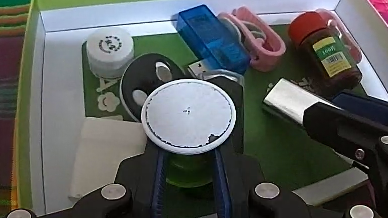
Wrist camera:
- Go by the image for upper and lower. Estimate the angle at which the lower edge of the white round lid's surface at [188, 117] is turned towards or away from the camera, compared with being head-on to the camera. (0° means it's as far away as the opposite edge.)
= Towards the camera by 35 deg.
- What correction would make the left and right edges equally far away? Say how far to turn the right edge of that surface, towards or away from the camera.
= Turn it towards the camera by 1 deg.
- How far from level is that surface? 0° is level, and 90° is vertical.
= 10 deg.
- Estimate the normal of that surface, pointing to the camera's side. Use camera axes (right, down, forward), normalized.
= [0.03, -0.59, -0.80]
